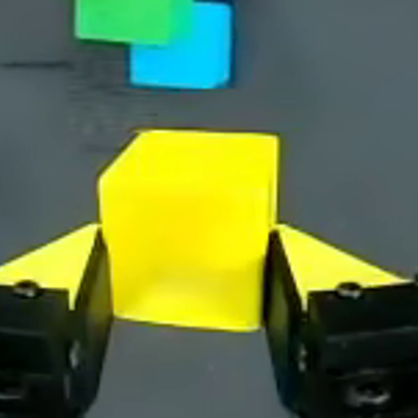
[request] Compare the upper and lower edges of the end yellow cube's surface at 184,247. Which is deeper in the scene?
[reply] The lower edge
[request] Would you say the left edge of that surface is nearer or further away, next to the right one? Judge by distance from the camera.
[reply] Further away
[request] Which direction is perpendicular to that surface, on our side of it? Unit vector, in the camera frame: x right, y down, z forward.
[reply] [-0.09, 0.41, -0.91]
